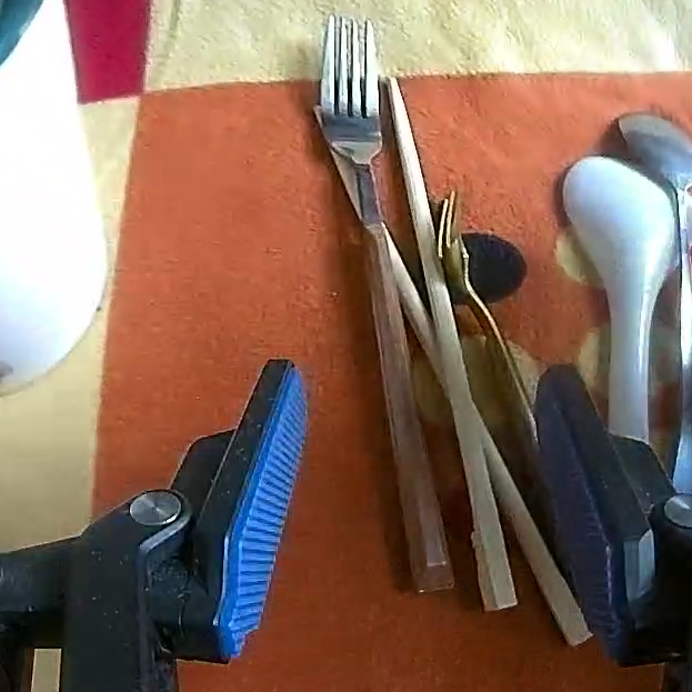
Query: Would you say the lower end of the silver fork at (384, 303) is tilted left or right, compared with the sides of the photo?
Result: right
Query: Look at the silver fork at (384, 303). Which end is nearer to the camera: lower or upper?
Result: lower
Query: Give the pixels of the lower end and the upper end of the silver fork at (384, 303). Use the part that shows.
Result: (436, 590) and (338, 15)
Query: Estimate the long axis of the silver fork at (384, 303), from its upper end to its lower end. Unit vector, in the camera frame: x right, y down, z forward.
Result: [0.12, 0.91, -0.39]
